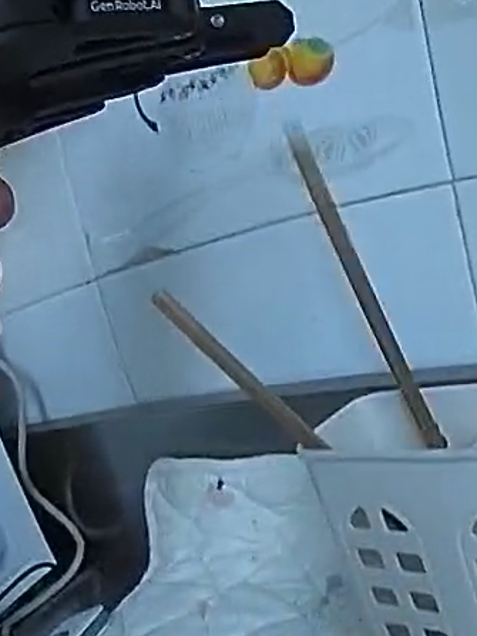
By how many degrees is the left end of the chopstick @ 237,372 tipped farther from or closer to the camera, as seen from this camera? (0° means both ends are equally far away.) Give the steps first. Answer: Ends: left 154,292; right 322,452
Axis, right to left (right, down, forward): x=-0.72, y=-0.69, z=-0.08
Result: Closer by 7 degrees.
